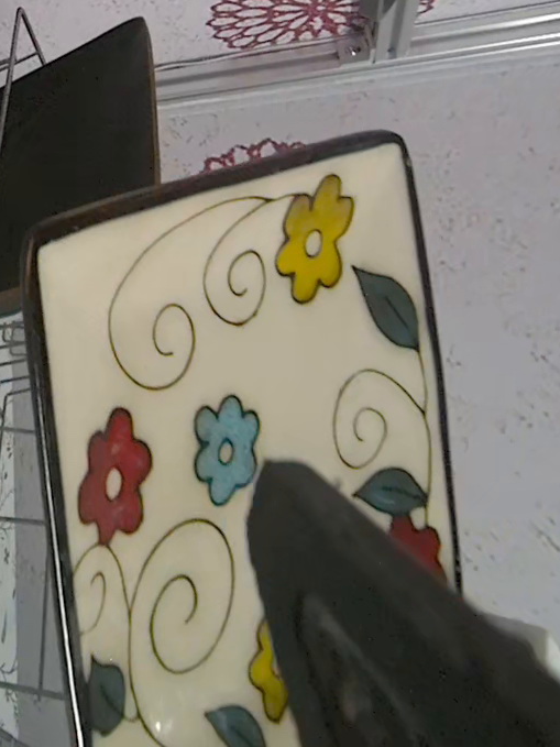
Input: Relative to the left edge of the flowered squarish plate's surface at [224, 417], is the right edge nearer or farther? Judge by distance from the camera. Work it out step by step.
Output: Normal (right, down, forward): (0.66, 0.24, -0.72)
Result: Farther
